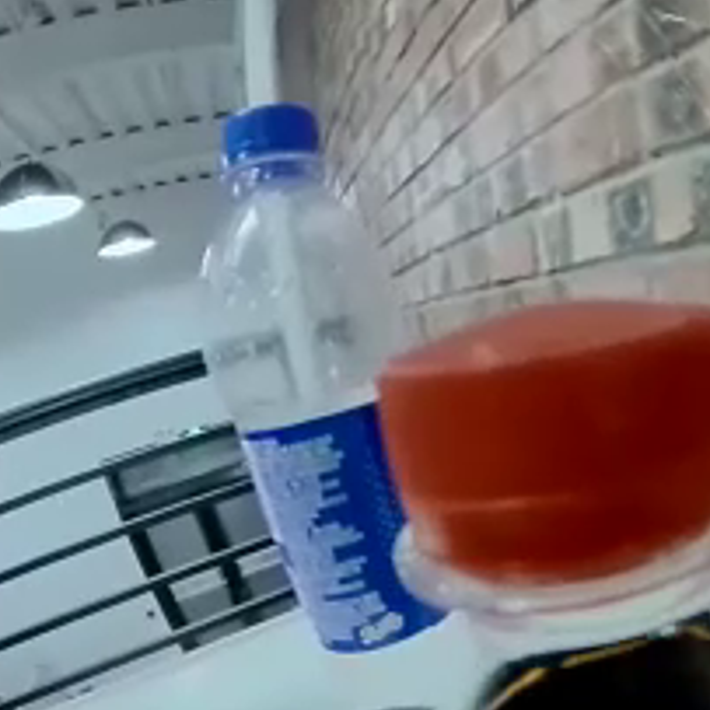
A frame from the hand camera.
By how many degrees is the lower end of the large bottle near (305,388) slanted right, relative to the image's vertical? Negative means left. 9
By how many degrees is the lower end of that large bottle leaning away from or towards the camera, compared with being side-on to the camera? Towards the camera by 4°
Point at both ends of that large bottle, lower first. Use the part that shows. (370,650) and (281,105)
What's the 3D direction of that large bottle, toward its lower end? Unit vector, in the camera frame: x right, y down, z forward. x=0.15, y=0.98, z=-0.09
